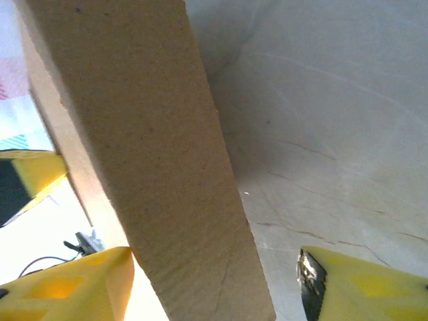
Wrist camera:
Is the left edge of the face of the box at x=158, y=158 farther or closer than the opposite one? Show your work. Normal (right, down, forward): x=0.51, y=0.17, z=-0.85
Result: Closer.
